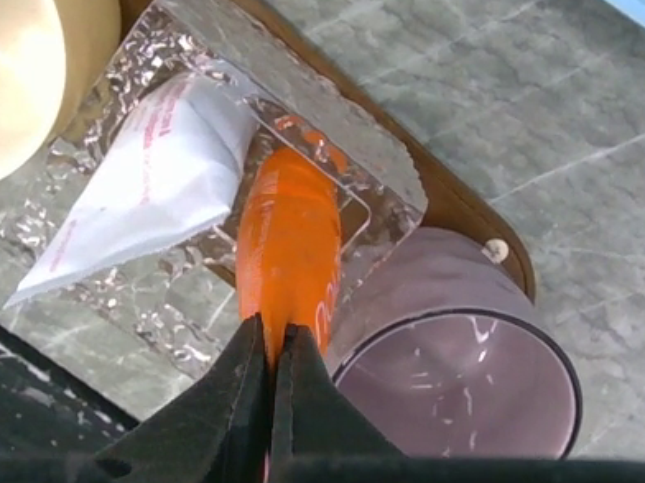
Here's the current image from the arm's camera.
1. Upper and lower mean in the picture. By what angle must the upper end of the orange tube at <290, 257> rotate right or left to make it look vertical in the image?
0 deg
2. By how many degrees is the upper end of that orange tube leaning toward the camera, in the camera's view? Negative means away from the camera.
-60
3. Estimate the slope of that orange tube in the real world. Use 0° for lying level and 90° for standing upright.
82 deg
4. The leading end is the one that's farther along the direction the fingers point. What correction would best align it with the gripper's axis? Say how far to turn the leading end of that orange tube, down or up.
Turn it up by 19 deg
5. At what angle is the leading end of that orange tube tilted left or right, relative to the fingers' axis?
Left by 1 deg
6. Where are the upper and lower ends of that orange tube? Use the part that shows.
<290, 148> and <290, 367>
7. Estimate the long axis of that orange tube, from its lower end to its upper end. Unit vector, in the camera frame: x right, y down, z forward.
[-0.04, -0.51, 0.86]
